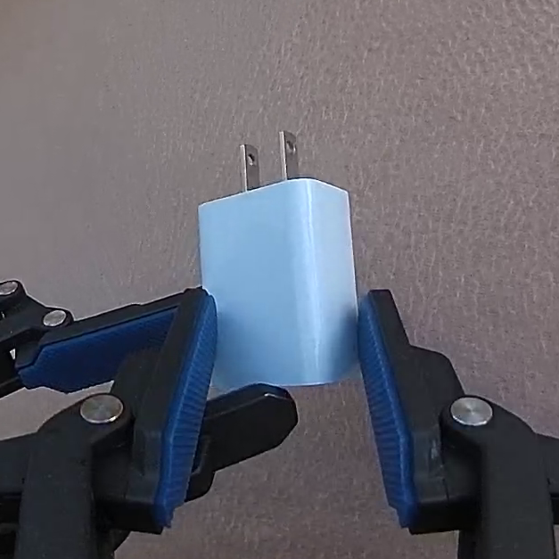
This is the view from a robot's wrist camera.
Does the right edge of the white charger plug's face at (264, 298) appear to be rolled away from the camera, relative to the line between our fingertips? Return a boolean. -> False
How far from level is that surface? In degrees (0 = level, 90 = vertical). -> 7 degrees.
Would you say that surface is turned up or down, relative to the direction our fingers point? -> Up.
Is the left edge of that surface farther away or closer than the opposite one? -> Farther away.
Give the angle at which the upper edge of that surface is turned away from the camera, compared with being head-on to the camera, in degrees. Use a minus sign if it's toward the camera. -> -2
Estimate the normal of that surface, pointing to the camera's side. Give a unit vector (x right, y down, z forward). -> [-0.55, 0.01, -0.83]
